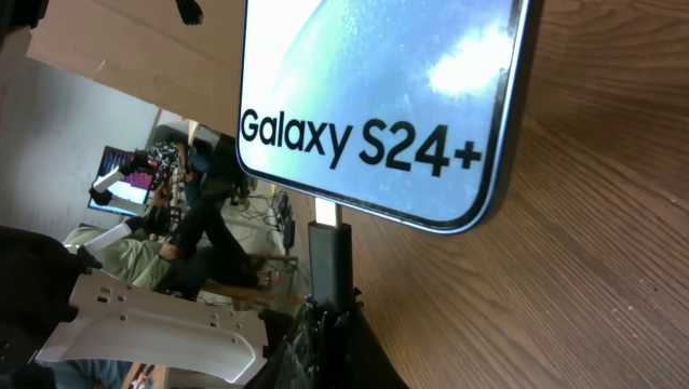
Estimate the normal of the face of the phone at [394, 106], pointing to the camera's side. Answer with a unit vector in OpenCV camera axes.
[-0.60, 0.04, -0.80]
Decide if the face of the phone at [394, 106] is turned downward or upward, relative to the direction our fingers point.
Up.
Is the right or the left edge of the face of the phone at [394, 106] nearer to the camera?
Right.
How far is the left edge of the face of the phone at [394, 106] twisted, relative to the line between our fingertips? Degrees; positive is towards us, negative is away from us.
-37
